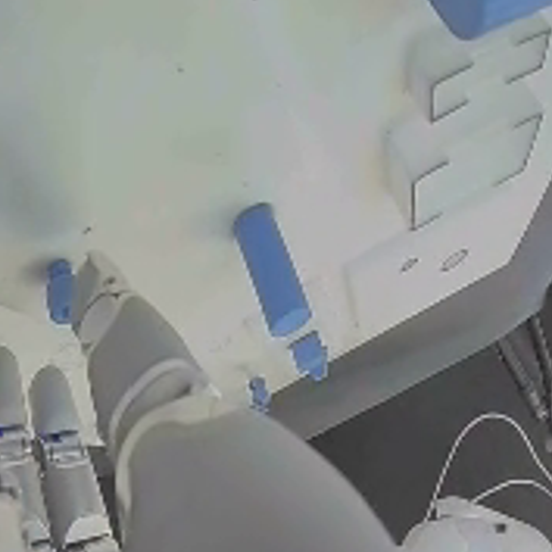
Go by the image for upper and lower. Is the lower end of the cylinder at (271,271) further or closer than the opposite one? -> Closer
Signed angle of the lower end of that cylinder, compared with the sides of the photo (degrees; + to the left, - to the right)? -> -20
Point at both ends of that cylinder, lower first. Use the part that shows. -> (293,332) and (248,210)
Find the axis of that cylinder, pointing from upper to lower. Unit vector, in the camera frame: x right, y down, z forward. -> (0.35, 0.79, -0.49)
